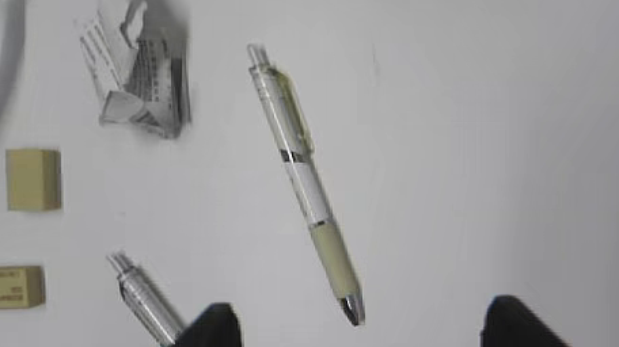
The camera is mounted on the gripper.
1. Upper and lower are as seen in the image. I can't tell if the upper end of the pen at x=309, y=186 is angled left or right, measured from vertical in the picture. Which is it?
Left
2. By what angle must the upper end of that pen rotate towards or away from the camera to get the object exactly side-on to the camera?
Turn it towards the camera by 3°
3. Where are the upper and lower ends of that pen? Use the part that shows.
x=258, y=42 and x=358, y=325
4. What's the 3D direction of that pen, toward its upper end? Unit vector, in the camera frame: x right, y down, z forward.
[-0.33, -0.94, 0.06]
